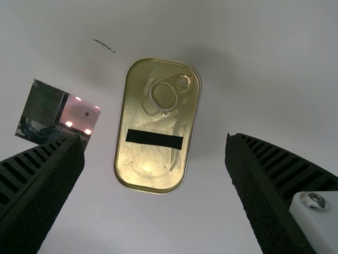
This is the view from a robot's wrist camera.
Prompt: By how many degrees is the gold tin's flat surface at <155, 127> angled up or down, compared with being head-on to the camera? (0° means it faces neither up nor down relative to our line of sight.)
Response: Down by 5°.

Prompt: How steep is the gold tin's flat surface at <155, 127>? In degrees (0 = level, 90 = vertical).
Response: 2°.

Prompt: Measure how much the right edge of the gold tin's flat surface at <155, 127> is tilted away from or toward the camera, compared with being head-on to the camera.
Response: Toward by 4°.

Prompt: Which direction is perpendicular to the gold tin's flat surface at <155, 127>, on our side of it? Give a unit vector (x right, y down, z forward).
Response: [0.00, 0.09, -1.00]

